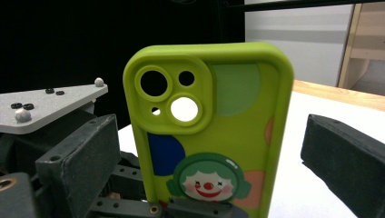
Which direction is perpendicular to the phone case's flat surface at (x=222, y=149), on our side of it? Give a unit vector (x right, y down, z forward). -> x=-0.12, y=0.42, z=-0.90
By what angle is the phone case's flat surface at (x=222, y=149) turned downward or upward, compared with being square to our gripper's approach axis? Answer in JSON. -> {"direction": "down", "degrees": 8}
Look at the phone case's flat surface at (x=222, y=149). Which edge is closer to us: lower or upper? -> The upper edge
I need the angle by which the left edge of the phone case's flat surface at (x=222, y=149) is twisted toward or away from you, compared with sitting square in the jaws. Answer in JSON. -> {"direction": "away", "degrees": 7}
